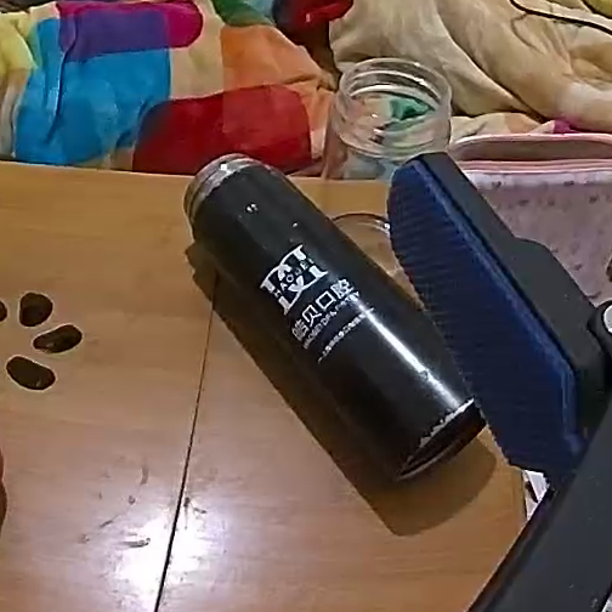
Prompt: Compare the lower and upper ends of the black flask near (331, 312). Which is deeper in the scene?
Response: upper

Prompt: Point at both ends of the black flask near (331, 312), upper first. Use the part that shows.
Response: (207, 165) and (453, 454)

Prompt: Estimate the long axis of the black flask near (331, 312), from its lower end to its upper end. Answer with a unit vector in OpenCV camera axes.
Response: (-0.56, -0.68, 0.48)

